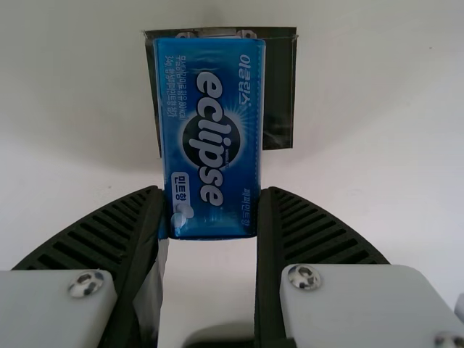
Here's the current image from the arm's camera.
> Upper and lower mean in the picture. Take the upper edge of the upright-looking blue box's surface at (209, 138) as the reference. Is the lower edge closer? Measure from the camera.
No
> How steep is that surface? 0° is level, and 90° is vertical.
7°
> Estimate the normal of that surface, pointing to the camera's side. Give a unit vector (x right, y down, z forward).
(0.05, 0.28, -0.96)
